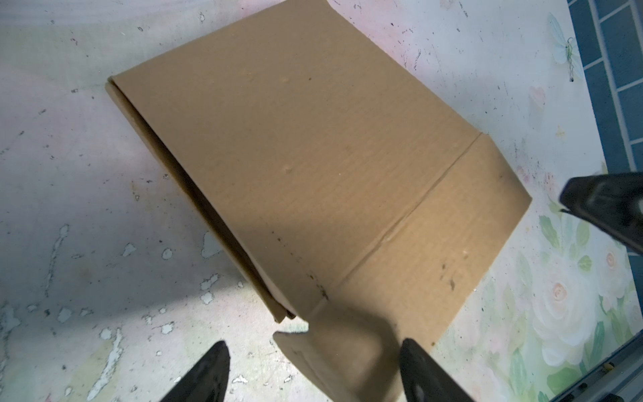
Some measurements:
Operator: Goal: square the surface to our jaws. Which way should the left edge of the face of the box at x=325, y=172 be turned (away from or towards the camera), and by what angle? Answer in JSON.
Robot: {"turn": "away", "degrees": 6}
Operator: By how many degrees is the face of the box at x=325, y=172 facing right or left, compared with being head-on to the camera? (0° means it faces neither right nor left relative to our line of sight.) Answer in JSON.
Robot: {"direction": "right", "degrees": 11}
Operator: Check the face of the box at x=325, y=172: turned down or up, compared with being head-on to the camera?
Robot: Up.
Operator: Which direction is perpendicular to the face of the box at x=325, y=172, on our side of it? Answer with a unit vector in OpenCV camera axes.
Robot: x=0.15, y=-0.42, z=-0.90
